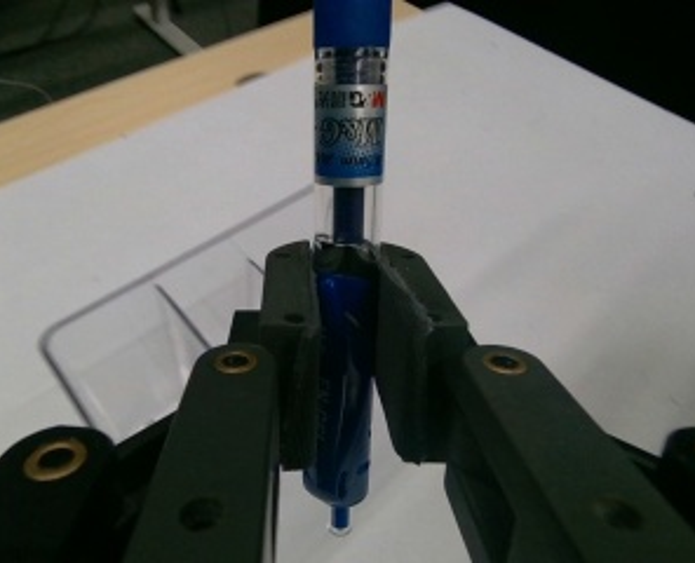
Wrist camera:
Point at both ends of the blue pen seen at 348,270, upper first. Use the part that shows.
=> 354,0 and 341,534
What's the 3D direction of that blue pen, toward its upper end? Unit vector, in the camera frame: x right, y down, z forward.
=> [0.02, -0.99, -0.16]
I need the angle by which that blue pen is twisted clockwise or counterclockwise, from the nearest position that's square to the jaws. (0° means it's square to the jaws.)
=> CW by 1 deg
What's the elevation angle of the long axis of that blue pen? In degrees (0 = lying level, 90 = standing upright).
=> 46 deg
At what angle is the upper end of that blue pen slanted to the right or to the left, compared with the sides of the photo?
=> right by 1 deg
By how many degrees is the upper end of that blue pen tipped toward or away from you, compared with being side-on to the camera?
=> toward by 11 deg
